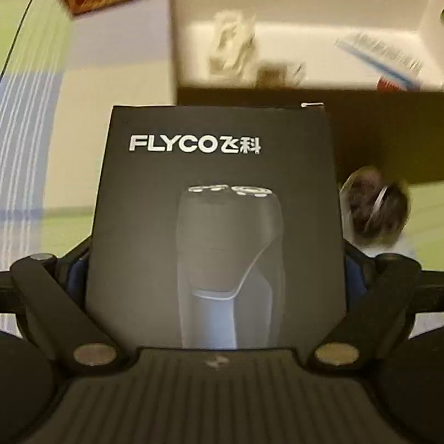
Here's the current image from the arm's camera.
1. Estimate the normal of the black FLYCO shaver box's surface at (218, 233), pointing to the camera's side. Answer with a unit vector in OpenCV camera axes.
[0.04, -0.37, -0.93]
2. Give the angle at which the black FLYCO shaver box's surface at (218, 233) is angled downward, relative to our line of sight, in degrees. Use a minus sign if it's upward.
-20
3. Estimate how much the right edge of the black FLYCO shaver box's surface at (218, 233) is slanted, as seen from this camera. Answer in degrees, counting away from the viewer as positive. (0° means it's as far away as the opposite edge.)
2
